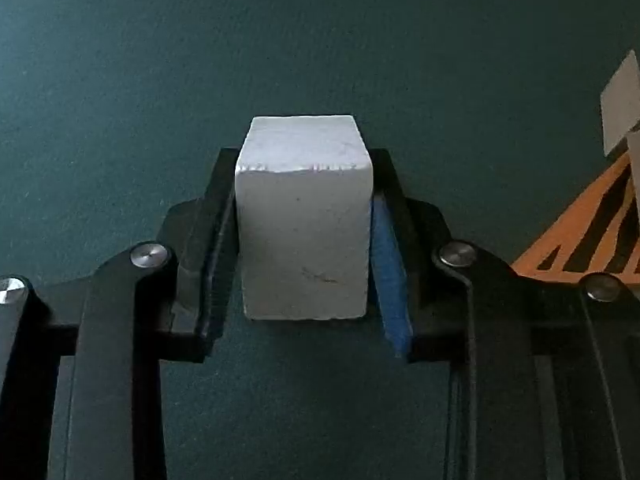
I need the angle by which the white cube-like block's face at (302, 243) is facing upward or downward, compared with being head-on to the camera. 28° down
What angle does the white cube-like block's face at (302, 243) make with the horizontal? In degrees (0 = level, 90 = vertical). 46°
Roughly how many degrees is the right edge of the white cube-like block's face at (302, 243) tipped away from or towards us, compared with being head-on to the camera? 1° away
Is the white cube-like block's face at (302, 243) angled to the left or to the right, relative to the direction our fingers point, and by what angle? 1° right
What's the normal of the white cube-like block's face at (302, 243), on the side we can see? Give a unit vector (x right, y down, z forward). (0.06, 0.47, -0.88)
